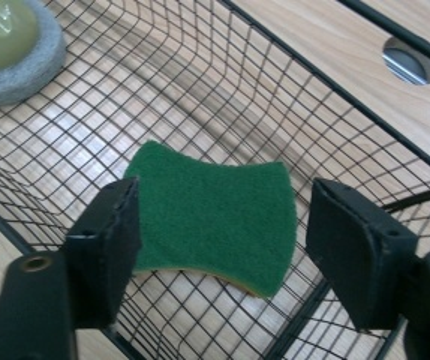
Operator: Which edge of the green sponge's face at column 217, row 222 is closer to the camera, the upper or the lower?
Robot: the lower edge
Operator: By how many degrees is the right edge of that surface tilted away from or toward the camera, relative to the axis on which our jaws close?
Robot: away from the camera by 1 deg
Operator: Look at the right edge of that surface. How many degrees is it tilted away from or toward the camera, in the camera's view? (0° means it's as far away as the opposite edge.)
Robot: away from the camera by 5 deg
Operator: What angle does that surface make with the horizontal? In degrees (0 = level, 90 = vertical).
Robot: 3 deg
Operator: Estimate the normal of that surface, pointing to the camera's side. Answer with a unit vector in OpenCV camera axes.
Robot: [0.08, -0.28, -0.96]
